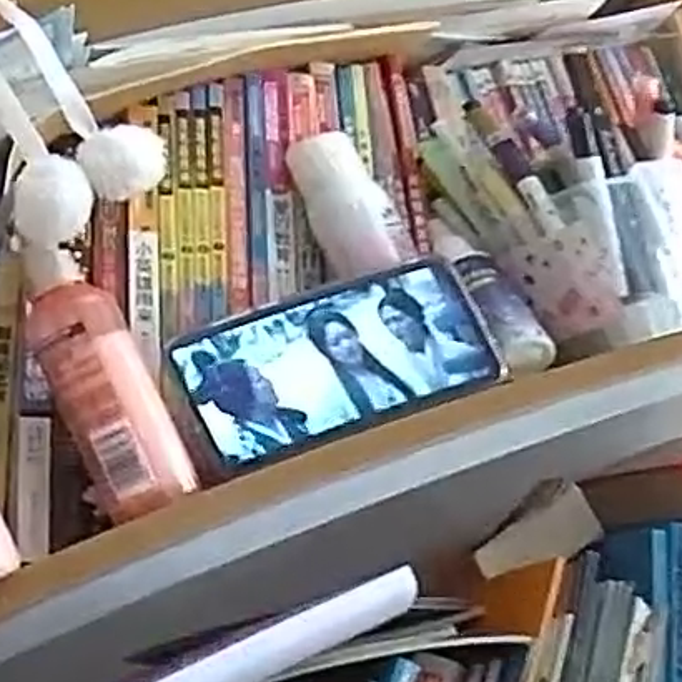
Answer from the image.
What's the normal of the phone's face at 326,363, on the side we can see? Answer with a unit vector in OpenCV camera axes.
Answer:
[0.26, -0.37, -0.89]
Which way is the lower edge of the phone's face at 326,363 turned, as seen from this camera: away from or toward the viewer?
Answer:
Toward the viewer.
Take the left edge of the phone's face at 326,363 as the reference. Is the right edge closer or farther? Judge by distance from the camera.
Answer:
Farther.
